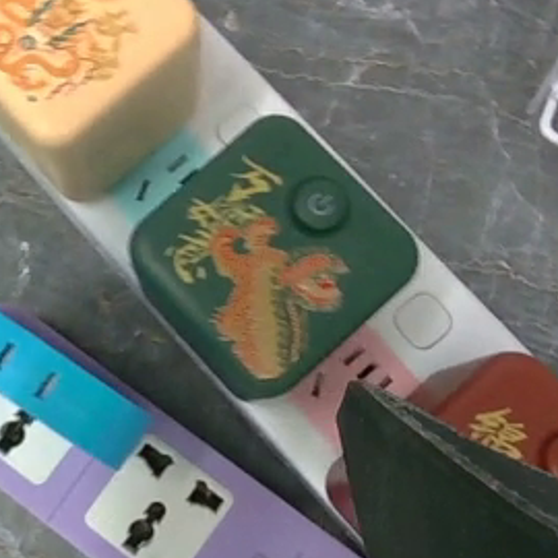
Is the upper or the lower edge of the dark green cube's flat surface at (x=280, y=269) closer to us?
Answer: The lower edge.
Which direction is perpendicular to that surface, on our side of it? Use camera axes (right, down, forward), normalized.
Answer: [0.09, -0.19, -0.98]
